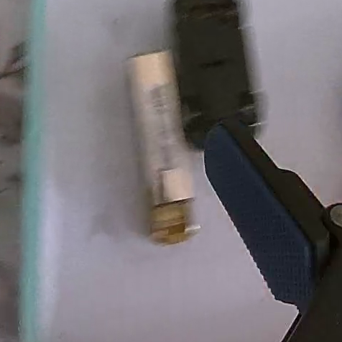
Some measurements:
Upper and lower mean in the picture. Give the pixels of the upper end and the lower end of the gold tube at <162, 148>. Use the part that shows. <142, 54> and <178, 243>
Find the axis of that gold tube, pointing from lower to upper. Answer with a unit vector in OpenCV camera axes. [-0.20, -0.98, 0.05]
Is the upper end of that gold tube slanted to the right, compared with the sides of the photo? No.
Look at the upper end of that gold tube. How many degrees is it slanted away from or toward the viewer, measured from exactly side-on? 6° away.
